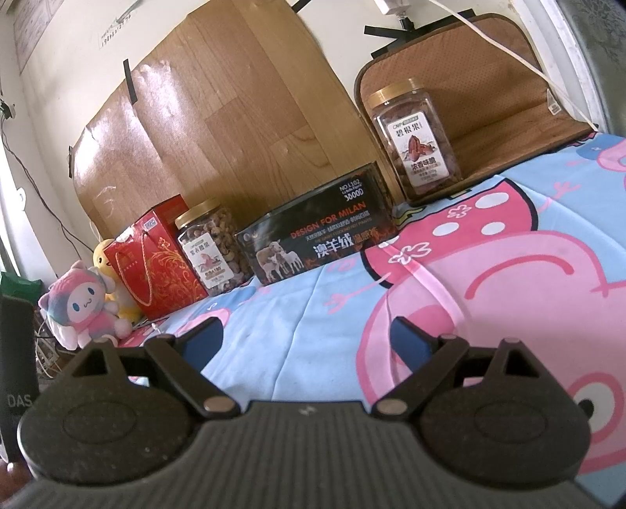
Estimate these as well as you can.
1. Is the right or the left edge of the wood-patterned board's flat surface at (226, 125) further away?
Left.
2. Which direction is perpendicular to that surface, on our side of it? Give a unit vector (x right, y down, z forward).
x=-0.17, y=0.44, z=-0.88
